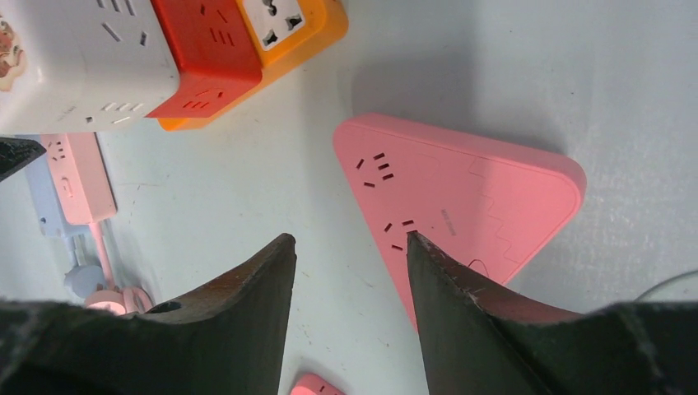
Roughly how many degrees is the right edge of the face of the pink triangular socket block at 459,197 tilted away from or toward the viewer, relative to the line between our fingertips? Toward the viewer by 33 degrees
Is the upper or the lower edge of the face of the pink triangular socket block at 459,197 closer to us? The upper edge
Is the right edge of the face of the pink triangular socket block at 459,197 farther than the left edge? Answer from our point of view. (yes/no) No
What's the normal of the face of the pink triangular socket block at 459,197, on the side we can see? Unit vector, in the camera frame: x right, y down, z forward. (-0.55, 0.30, -0.78)
